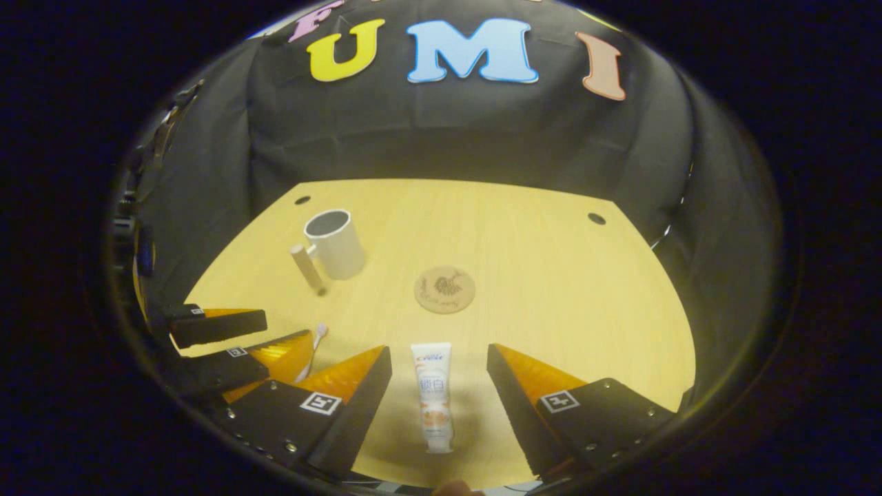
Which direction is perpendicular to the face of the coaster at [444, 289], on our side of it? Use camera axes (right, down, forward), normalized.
x=-0.02, y=-0.77, z=-0.63
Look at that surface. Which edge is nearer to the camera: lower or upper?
The lower edge.
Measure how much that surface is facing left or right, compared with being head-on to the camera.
0°.
